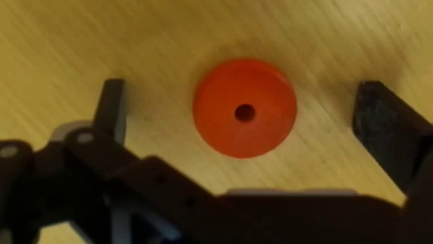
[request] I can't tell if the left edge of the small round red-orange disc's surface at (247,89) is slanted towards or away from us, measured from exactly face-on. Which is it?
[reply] towards us
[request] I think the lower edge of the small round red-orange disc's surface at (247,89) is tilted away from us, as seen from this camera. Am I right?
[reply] yes
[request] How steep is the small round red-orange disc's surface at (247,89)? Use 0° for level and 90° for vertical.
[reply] 1 degree
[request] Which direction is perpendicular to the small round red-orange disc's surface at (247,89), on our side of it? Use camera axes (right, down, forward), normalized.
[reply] x=0.08, y=0.43, z=-0.90
